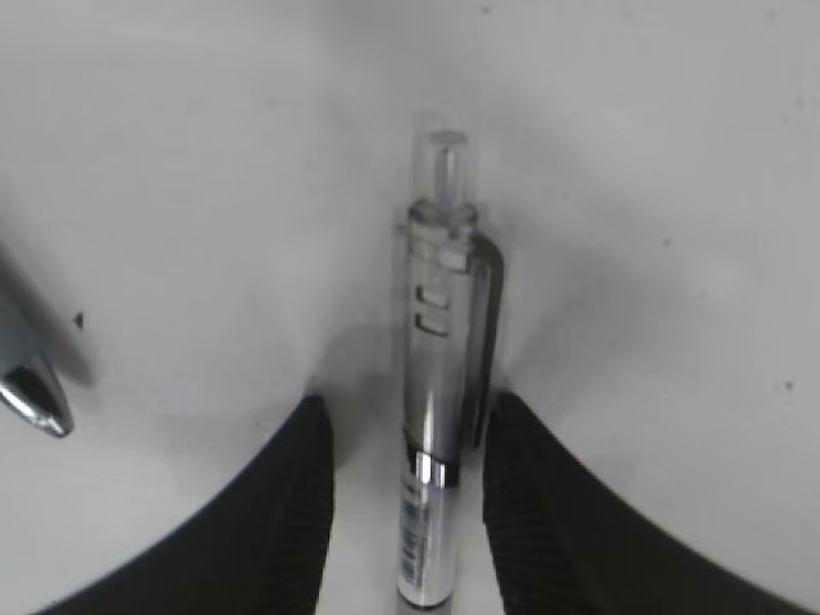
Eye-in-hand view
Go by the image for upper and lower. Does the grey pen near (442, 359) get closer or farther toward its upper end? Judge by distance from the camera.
Closer.
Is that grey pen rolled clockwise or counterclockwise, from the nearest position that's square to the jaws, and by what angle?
Clockwise by 2 deg.
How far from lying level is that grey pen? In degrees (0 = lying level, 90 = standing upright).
3 deg.
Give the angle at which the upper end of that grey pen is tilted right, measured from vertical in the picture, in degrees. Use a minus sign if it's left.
4
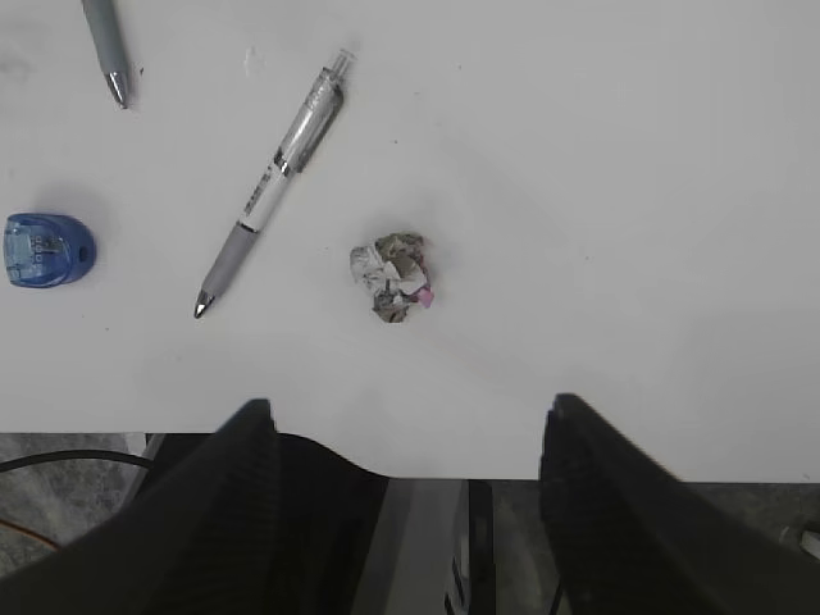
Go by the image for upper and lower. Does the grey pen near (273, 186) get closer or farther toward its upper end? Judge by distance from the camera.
Closer.
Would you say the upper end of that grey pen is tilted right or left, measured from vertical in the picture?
Right.
